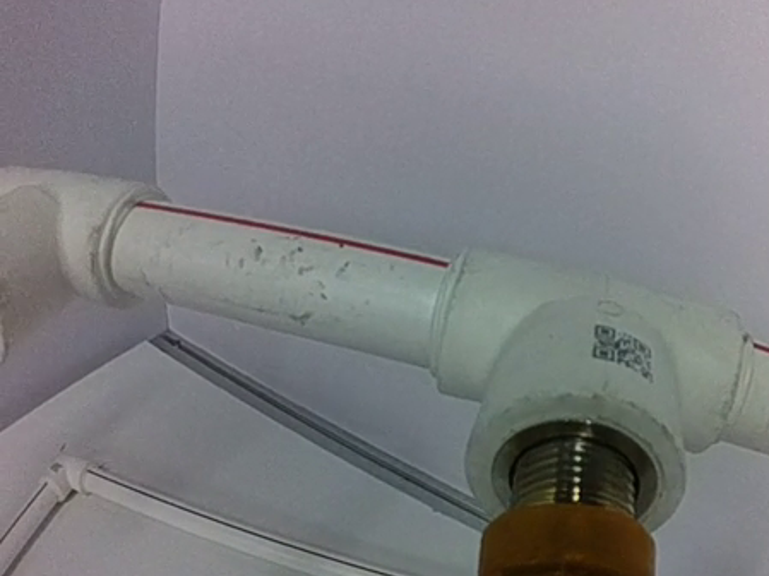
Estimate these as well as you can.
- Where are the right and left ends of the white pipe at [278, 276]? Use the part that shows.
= [440, 320] and [116, 235]
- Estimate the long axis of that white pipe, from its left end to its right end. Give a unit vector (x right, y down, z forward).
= (0.94, 0.26, -0.24)
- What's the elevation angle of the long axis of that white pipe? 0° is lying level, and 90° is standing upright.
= 2°.
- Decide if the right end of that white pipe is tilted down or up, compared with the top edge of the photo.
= Down.
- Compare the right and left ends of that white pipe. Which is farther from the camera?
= Left.
